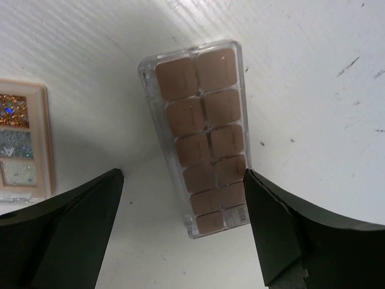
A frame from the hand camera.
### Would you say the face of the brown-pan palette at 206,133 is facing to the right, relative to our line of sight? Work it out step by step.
Normal (right, down, forward): (0.16, 0.47, -0.87)
Result: yes

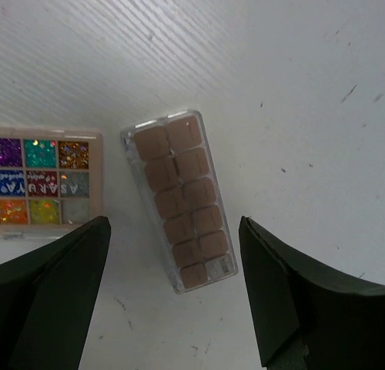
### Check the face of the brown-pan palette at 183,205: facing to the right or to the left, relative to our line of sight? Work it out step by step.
Normal (right, down, forward): (0.18, 0.35, -0.92)
Result: to the right

